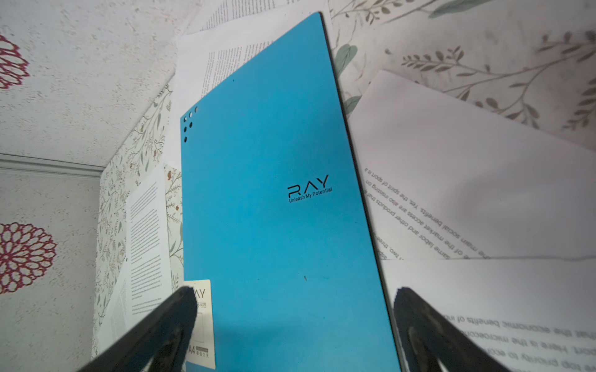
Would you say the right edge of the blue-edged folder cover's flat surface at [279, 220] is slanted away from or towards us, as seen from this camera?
Towards.
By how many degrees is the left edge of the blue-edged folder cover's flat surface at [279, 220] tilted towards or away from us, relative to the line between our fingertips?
33° away.
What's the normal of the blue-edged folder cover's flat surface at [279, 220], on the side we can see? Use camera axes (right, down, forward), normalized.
(-0.52, -0.11, -0.85)
